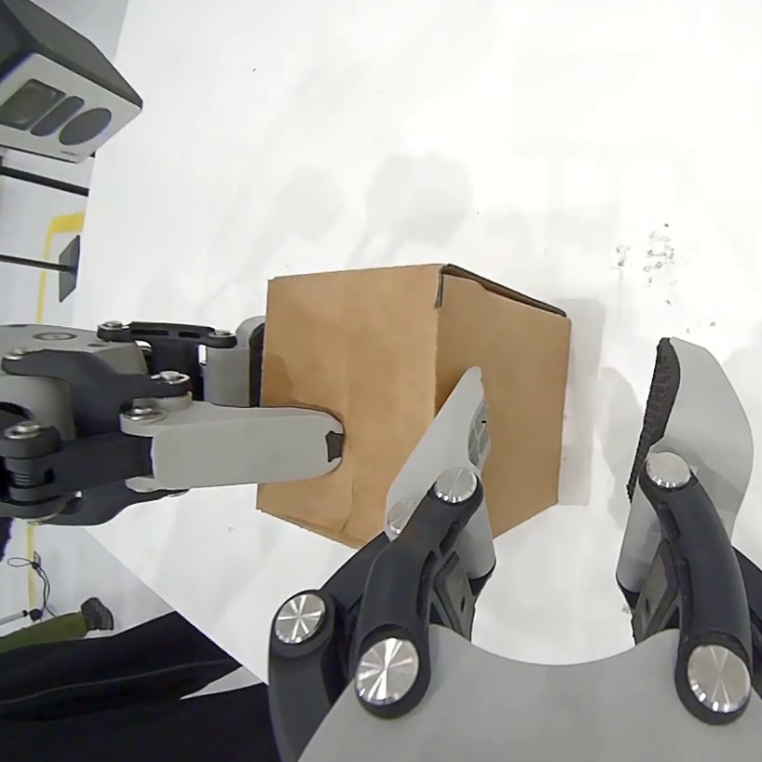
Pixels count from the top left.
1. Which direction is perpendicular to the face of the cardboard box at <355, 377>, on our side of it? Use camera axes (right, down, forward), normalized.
x=-0.74, y=0.06, z=-0.67
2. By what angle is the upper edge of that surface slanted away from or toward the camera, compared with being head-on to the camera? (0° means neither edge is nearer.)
5 degrees toward.
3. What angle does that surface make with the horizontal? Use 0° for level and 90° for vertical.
4 degrees.
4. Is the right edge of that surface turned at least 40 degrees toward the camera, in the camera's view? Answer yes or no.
Yes.
